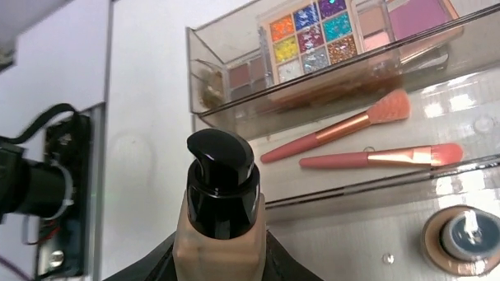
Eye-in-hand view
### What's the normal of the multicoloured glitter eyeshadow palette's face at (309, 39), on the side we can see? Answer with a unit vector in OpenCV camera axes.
(-0.44, -0.30, -0.85)

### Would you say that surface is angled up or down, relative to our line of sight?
up

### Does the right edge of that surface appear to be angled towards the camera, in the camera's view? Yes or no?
yes

